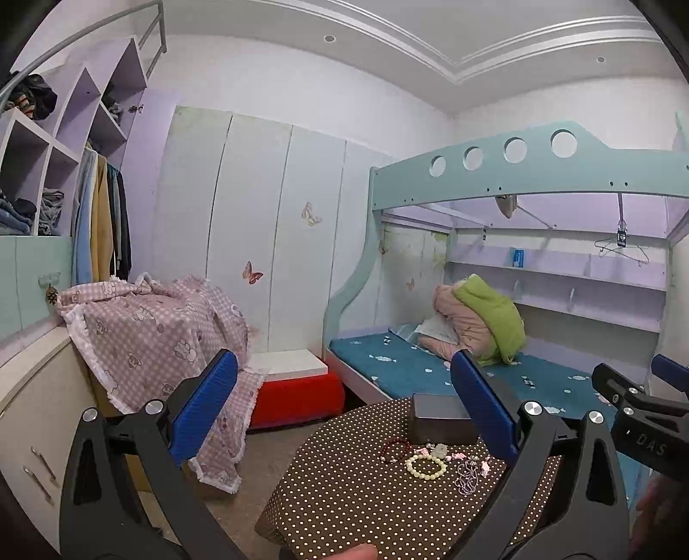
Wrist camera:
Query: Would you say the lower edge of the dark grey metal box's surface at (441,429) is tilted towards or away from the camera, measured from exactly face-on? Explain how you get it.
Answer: Normal (right, down, forward): x=-0.19, y=0.08, z=-0.98
Result: Away
